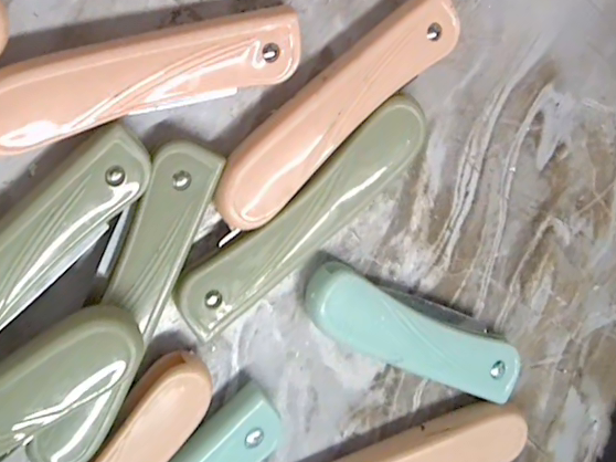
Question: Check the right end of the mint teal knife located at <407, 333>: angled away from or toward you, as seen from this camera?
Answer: away from me

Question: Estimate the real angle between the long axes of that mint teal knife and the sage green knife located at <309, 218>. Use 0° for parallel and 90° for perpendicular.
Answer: 65°

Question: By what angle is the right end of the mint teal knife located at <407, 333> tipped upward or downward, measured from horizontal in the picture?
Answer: downward by 24°

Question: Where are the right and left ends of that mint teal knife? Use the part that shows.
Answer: <517, 382> and <307, 288>

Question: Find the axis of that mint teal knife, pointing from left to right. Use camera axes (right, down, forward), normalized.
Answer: [0.76, 0.33, 0.57]

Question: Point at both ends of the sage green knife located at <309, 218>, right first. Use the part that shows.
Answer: <424, 114> and <189, 327>

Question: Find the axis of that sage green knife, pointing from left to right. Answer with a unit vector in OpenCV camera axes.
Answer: [0.77, -0.63, 0.08]

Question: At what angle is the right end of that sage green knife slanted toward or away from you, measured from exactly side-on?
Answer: away from me by 5°

